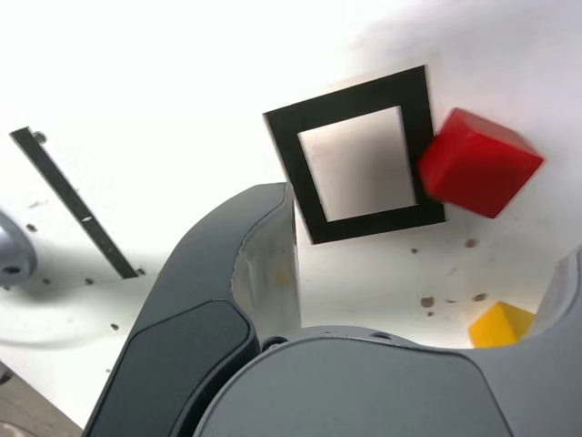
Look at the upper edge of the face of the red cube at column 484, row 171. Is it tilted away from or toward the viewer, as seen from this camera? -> toward
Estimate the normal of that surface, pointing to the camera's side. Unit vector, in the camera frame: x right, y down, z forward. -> (-0.16, 0.55, -0.82)
